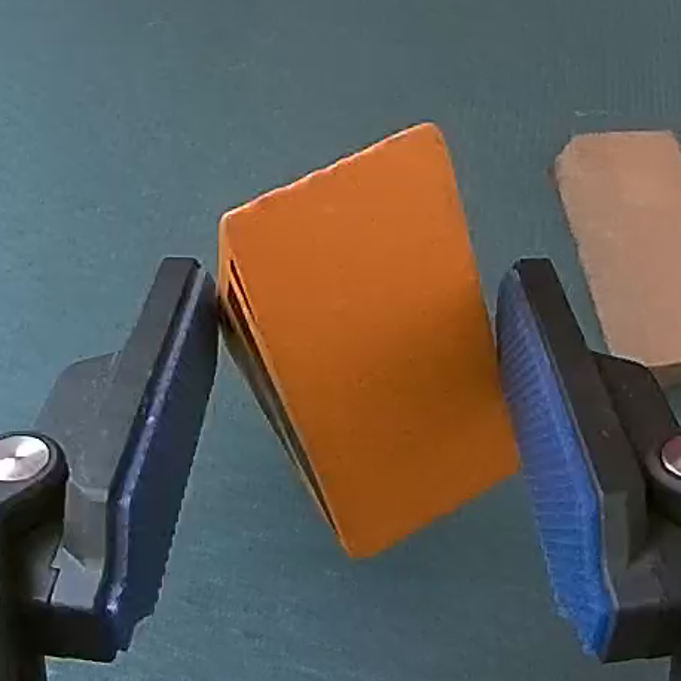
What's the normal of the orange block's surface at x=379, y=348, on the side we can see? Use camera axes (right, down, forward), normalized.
(0.35, 0.41, -0.84)

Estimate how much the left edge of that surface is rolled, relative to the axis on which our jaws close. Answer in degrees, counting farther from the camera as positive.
-21

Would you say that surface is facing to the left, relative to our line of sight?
No

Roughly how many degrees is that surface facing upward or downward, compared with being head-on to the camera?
Down by 27°

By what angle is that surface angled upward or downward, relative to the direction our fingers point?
Up by 8°

